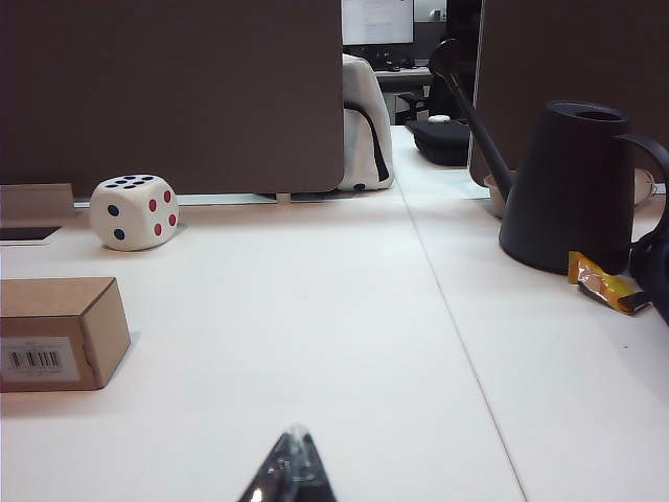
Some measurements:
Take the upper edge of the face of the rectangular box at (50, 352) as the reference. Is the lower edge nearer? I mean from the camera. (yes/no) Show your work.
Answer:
Normal (right, down, forward): [0.01, 0.37, -0.93]
Result: No.
